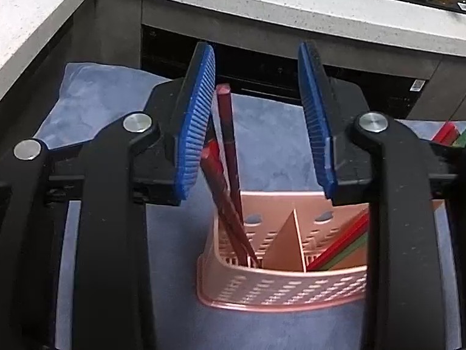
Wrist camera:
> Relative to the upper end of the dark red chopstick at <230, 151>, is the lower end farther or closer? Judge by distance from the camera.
farther
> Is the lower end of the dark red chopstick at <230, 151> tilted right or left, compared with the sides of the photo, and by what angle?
7 deg right
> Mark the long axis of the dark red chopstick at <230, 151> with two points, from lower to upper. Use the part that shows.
<238, 217> and <222, 84>
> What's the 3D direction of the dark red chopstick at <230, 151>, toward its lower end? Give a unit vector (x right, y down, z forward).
(0.06, 0.62, 0.78)
